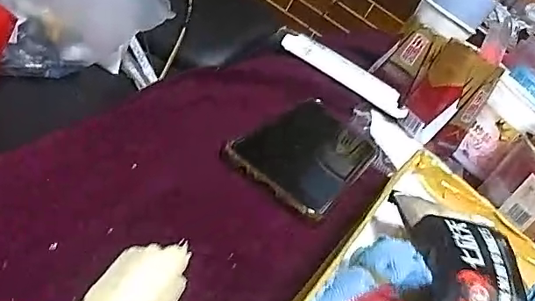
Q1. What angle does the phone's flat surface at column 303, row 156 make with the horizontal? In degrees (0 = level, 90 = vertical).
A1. 1 deg

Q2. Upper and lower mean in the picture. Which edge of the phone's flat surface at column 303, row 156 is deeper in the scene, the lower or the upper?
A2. the upper edge

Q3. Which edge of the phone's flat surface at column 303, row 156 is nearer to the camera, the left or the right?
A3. the left edge

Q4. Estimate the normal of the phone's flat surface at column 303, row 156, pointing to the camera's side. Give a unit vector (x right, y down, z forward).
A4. (0.48, -0.74, -0.47)

